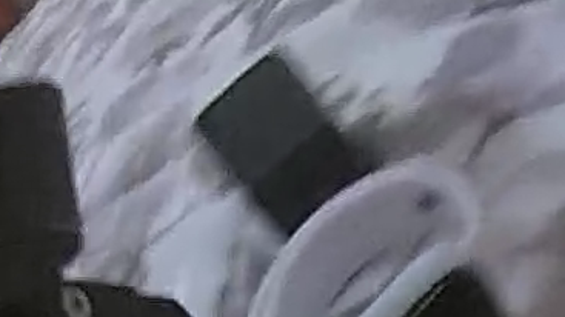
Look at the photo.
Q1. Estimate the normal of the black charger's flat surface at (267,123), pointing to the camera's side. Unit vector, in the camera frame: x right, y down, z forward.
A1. [-0.56, -0.64, -0.53]

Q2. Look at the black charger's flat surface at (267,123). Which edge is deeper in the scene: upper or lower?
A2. Upper.

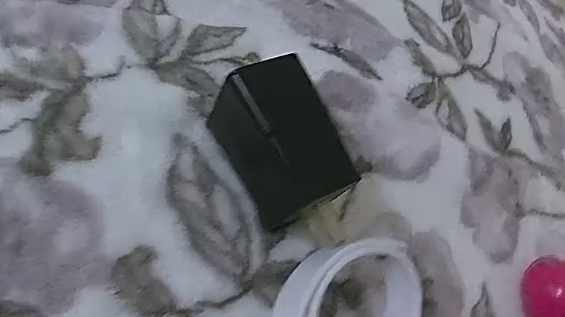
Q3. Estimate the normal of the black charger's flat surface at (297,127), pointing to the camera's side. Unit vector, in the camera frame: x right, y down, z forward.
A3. [0.36, -0.34, -0.87]

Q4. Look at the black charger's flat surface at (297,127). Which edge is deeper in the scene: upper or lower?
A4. Upper.

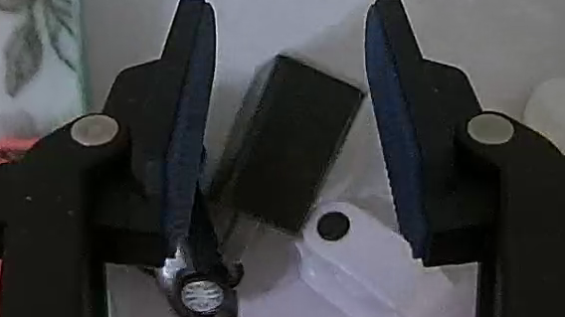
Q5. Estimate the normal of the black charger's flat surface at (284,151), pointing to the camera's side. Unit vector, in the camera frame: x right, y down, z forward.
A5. [0.20, 0.02, -0.98]

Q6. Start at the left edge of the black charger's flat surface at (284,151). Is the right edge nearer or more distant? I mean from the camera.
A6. More distant.

